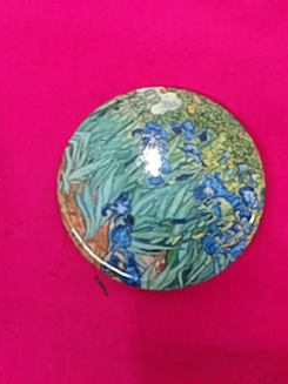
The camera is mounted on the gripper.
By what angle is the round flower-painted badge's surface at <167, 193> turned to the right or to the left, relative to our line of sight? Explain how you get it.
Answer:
Normal (right, down, forward): [-0.10, -0.13, -0.99]
Result: To the left by 2°
